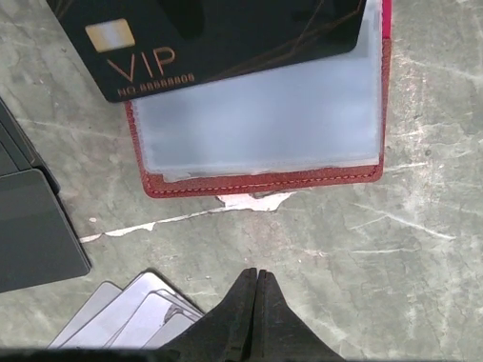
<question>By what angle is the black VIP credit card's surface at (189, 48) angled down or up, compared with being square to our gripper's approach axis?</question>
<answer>14° down</answer>
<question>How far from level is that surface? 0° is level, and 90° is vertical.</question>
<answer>41°</answer>
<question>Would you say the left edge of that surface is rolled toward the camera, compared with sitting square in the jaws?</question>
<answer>yes</answer>
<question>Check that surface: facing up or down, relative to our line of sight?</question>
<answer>down</answer>
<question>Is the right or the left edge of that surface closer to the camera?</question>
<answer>left</answer>
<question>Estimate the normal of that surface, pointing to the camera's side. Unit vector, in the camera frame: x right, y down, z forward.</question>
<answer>(0.23, 0.81, -0.54)</answer>
